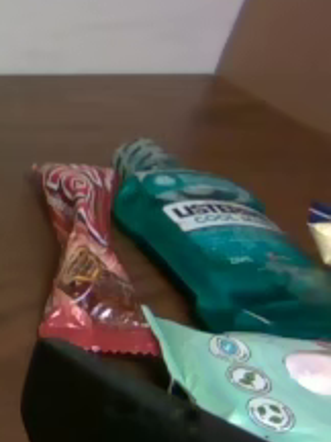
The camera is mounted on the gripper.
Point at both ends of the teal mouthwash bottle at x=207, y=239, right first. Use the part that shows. x=322, y=340 and x=114, y=154
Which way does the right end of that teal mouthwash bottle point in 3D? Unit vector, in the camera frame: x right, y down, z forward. [0.49, 0.58, -0.65]
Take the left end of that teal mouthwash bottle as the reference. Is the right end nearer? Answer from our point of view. Yes
